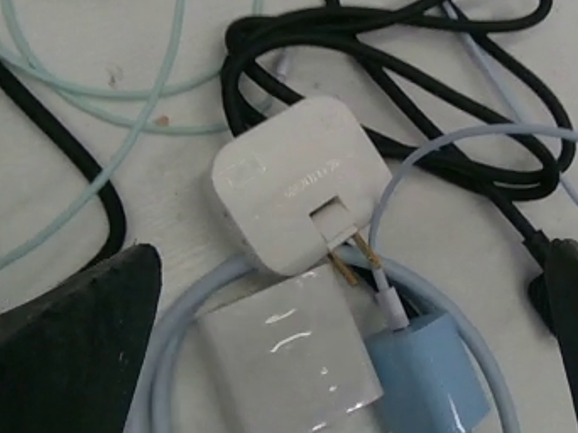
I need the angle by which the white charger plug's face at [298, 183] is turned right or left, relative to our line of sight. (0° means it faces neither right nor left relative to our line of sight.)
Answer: right by 13 degrees
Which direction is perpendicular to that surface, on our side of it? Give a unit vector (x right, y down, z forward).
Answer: x=0.22, y=-0.08, z=-0.97
